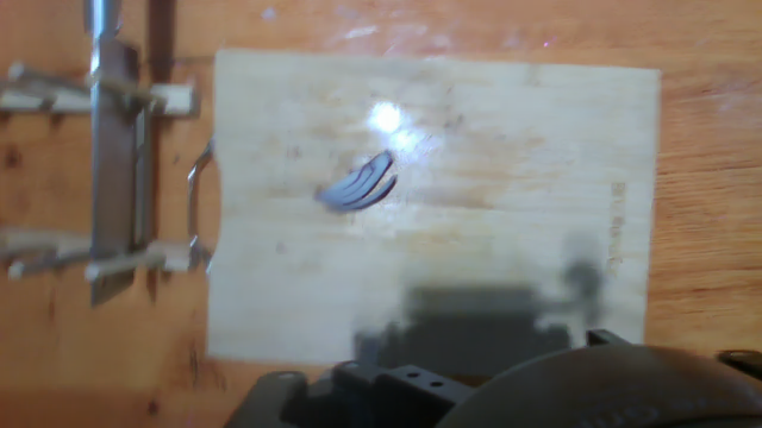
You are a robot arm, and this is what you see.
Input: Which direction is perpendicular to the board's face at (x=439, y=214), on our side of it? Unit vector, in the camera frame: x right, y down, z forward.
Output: (-0.04, 0.04, -1.00)
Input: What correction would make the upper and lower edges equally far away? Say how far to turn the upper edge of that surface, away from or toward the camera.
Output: Turn it 2 degrees away from the camera
